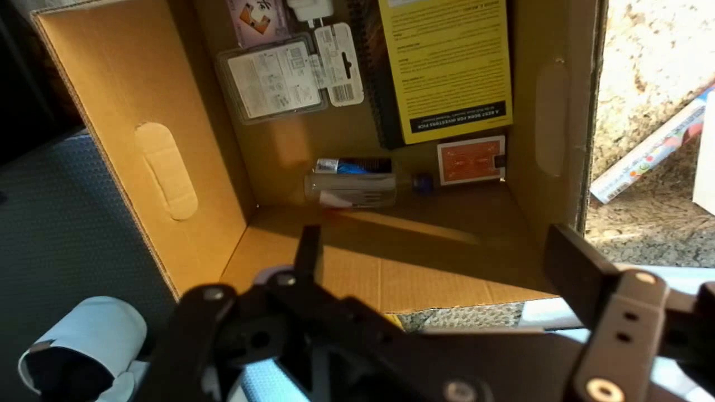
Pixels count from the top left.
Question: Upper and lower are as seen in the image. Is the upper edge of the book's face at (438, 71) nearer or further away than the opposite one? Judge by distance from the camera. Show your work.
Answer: Normal (right, down, forward): x=-0.09, y=0.48, z=-0.88
Result: Nearer

